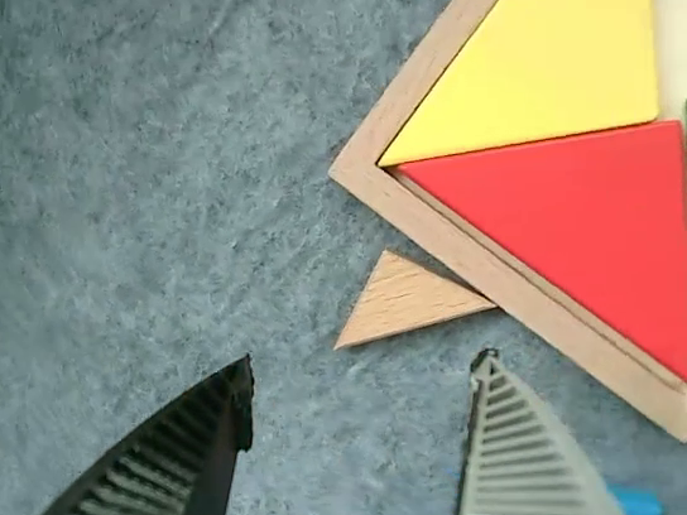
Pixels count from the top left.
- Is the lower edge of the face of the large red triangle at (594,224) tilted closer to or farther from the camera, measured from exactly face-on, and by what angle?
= farther by 5°
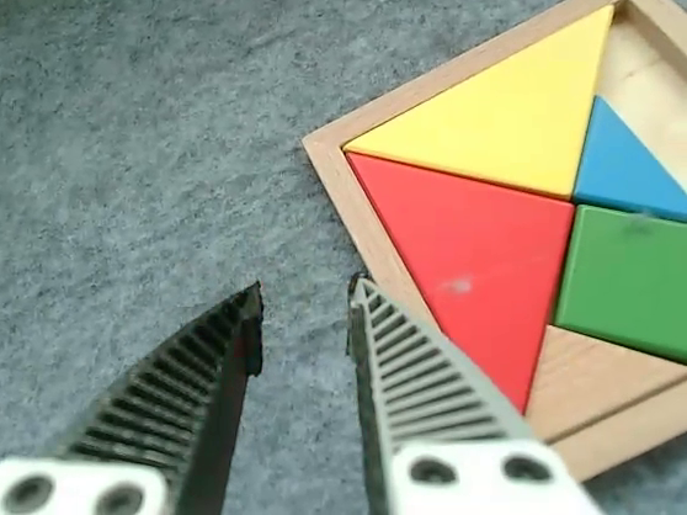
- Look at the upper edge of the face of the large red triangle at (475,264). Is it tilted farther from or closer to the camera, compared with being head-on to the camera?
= farther
